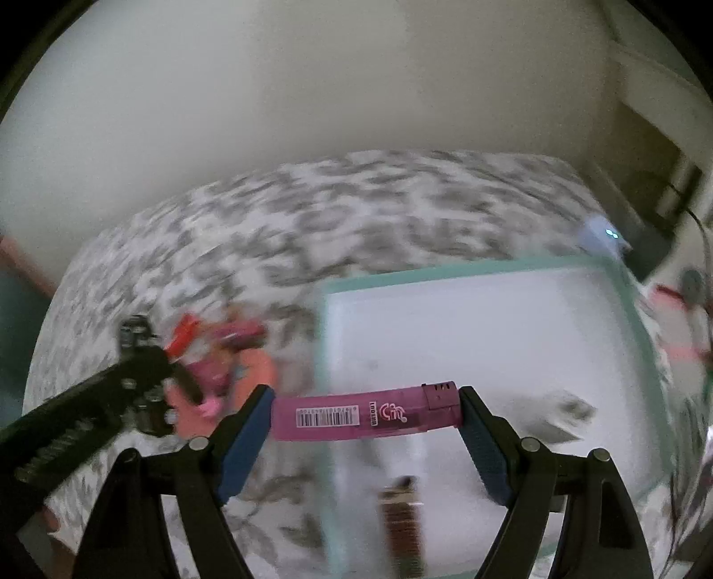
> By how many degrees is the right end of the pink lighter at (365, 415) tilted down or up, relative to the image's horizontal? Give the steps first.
Ends: right (460, 402); left (269, 421)
Result: up by 6°
